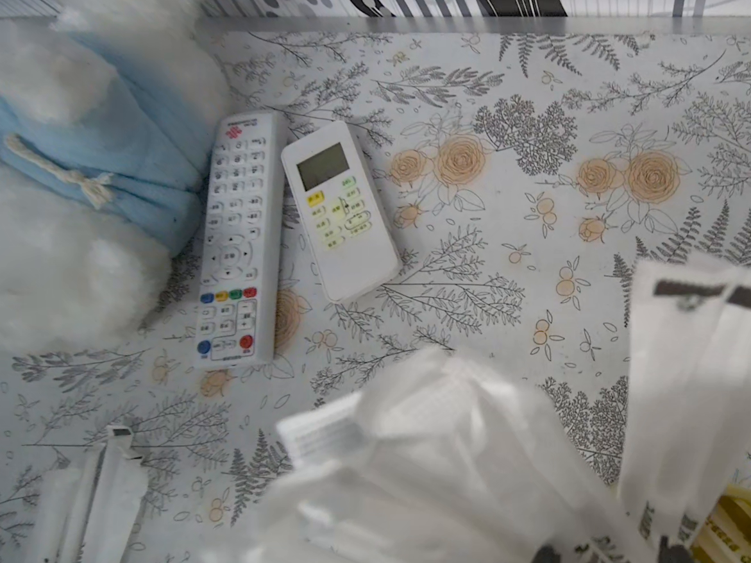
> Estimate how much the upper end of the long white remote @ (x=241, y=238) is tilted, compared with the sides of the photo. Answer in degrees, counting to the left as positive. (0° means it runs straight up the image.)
-5
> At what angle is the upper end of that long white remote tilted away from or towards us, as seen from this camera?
21° away from us
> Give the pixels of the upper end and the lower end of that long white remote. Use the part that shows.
(x=252, y=105) and (x=230, y=367)
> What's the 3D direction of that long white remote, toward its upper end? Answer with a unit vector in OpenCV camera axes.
x=0.04, y=-0.95, z=0.30
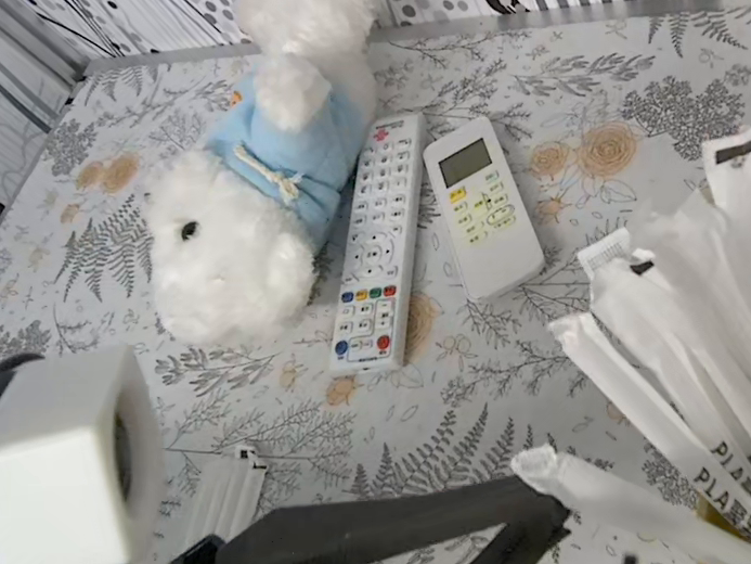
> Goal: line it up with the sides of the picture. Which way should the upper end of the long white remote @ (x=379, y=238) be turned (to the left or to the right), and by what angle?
turn it 8° to the left
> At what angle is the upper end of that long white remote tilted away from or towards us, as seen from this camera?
26° away from us
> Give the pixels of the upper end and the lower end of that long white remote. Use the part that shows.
(x=398, y=109) and (x=361, y=369)
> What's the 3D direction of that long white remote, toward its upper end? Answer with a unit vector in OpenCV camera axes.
x=0.13, y=-0.91, z=0.38
